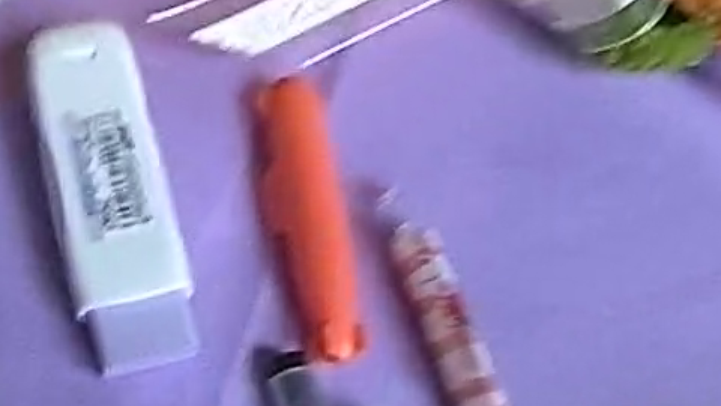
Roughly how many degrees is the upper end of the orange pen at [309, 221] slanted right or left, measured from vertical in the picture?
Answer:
13 degrees left
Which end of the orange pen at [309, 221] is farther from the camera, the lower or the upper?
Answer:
the upper end
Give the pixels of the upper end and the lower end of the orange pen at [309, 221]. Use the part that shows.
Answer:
[277, 78] and [341, 364]
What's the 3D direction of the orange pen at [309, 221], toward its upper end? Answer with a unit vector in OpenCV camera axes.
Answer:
x=-0.22, y=-0.89, z=0.39
